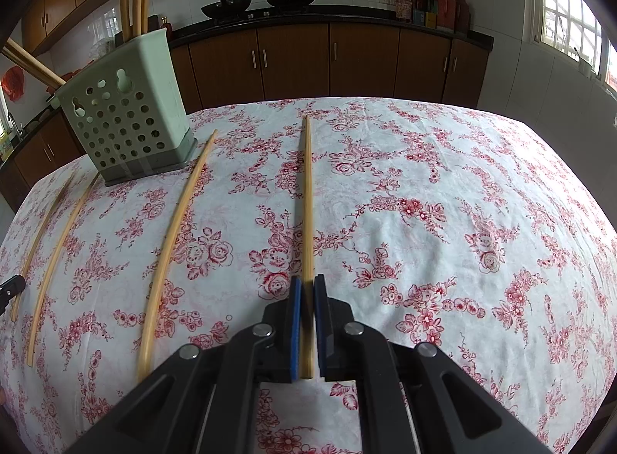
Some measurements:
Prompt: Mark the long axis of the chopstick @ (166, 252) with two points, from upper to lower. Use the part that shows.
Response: (216, 130) and (142, 382)

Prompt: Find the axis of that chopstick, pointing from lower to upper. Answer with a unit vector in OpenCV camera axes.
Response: [-0.07, -0.77, 0.63]

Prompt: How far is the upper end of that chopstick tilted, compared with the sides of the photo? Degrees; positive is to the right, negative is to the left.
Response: 16

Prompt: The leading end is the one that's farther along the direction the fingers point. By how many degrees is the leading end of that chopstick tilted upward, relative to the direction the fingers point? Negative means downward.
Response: 36

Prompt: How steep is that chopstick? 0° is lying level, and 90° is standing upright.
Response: 0°

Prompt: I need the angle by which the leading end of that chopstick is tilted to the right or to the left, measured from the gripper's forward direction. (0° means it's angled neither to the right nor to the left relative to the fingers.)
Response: 5° left

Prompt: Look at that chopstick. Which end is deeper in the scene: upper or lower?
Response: upper

